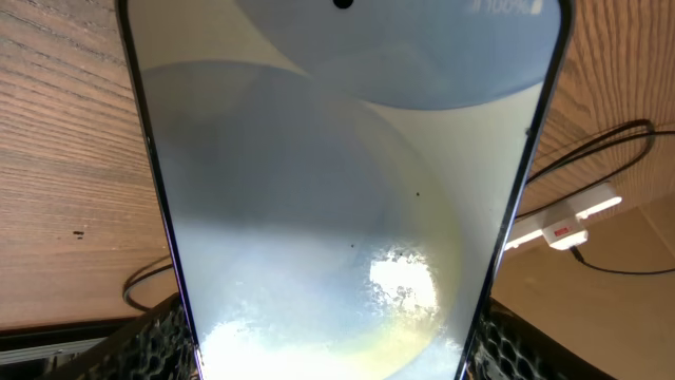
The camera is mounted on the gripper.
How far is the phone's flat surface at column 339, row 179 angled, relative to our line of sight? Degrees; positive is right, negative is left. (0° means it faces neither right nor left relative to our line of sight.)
-2

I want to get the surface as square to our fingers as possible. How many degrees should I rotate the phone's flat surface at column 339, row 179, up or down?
0 degrees

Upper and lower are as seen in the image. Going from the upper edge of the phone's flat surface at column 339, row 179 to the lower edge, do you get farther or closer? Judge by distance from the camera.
farther

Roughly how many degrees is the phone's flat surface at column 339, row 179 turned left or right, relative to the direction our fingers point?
1 degree left

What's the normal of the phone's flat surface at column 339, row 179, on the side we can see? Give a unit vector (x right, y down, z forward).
(-0.03, 0.44, -0.90)

